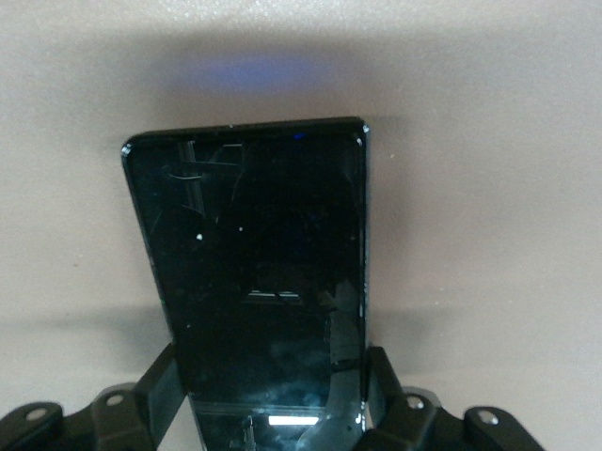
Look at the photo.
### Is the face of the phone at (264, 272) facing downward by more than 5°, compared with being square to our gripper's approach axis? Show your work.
Normal (right, down, forward): (-0.05, 0.39, -0.92)
Fingers: (0.00, -0.11, 0.99)
Result: yep

